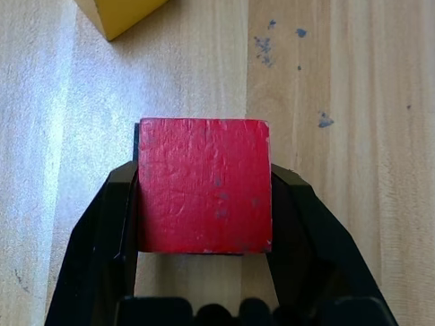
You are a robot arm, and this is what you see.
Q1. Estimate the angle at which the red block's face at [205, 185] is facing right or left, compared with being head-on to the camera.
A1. Right by 5 degrees

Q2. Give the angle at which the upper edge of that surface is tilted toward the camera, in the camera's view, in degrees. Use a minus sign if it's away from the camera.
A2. -5

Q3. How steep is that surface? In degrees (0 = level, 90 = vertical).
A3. 1 degree

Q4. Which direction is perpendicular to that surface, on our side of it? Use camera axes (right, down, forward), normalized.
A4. [0.12, -0.14, -0.98]

